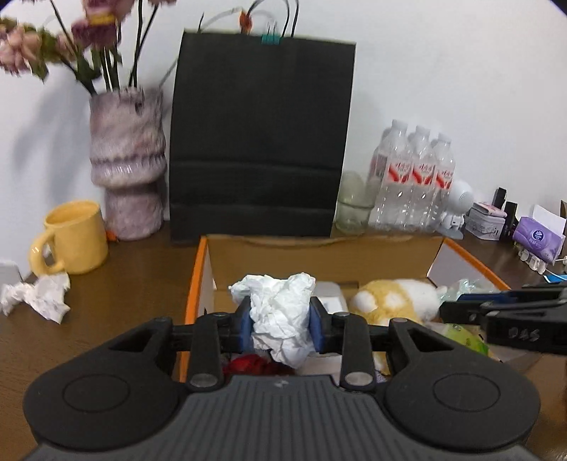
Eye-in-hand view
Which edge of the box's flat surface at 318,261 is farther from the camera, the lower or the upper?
Lower.
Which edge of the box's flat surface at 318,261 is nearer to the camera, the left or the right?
Left.
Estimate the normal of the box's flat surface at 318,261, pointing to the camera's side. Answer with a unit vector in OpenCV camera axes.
x=0.18, y=0.43, z=-0.89
